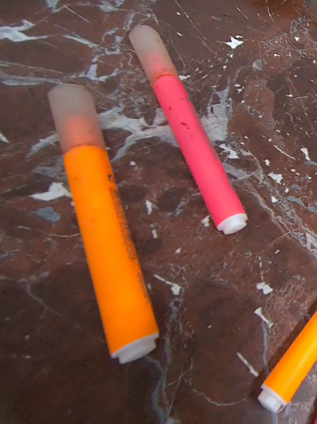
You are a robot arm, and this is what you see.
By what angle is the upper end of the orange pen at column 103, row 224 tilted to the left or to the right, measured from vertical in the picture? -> left by 14°
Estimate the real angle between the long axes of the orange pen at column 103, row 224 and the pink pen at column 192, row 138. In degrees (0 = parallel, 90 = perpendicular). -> 6°
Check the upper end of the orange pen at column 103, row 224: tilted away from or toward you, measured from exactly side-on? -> away
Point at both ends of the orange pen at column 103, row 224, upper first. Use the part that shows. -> column 68, row 84 and column 135, row 359
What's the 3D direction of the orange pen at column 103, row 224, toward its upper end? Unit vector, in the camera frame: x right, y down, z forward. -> (-0.24, -0.90, 0.37)
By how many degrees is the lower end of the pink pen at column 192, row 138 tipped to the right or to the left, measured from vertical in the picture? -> right by 25°
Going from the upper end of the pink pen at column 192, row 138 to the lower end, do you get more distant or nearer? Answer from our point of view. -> nearer
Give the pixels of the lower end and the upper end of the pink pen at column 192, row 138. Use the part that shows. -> column 235, row 231 and column 139, row 25
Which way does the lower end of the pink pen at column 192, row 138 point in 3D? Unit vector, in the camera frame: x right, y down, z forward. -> (0.33, 0.87, -0.37)
